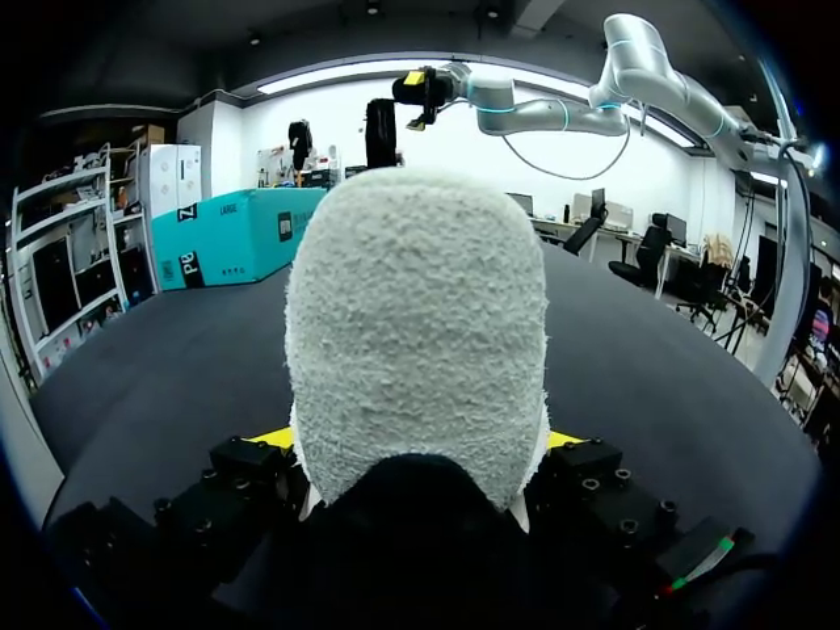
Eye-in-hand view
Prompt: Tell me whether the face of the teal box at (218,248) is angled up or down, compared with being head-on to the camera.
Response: down

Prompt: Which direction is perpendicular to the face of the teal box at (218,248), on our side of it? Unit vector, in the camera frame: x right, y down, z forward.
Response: x=0.02, y=0.42, z=-0.91

